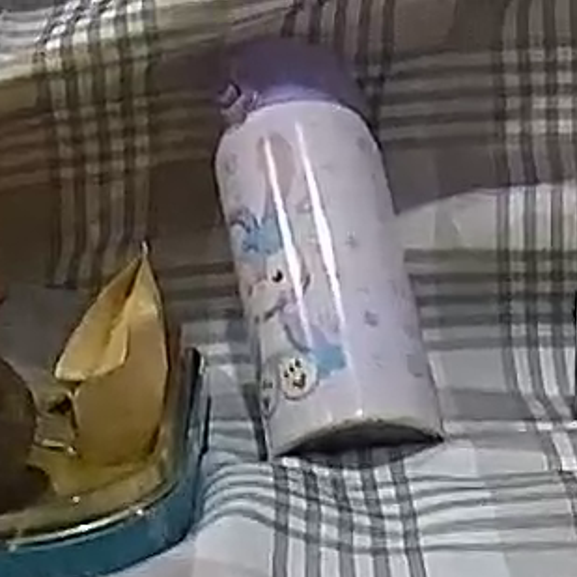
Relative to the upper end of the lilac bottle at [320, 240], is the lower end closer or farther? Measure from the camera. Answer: Closer.
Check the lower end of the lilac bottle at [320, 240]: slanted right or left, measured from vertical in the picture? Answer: Right.
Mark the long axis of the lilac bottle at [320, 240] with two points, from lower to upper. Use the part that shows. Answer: [363, 445] and [271, 38]
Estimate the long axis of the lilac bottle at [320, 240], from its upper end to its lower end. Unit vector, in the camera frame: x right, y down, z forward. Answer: (0.16, 0.85, -0.51)
